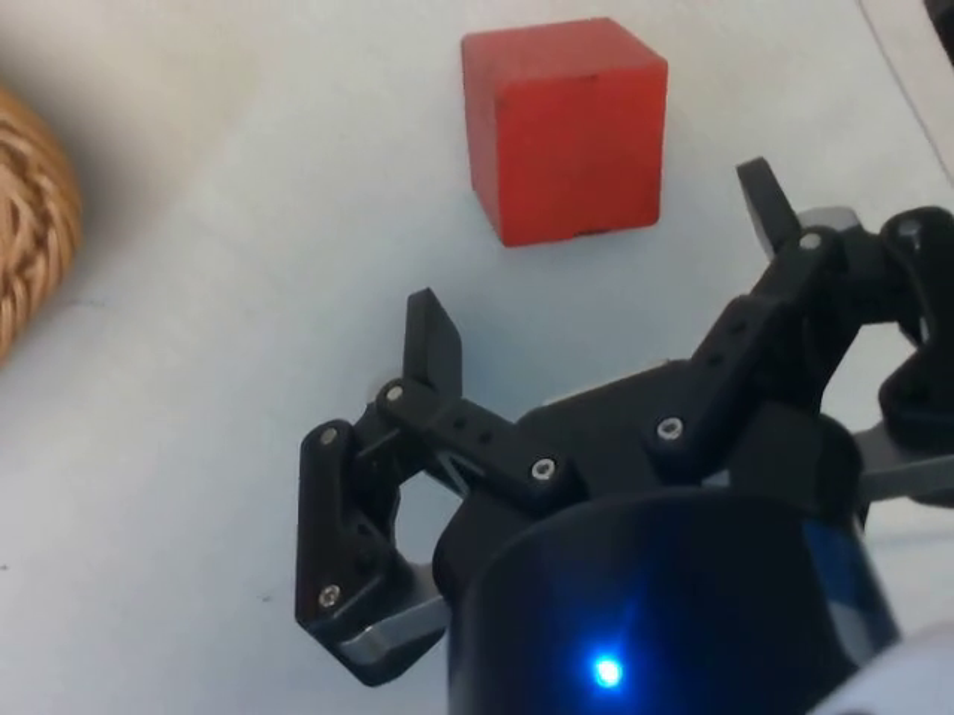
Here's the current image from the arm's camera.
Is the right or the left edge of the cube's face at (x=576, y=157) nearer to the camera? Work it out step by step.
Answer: Normal (right, down, forward): [0.21, 0.56, -0.80]
Result: Left
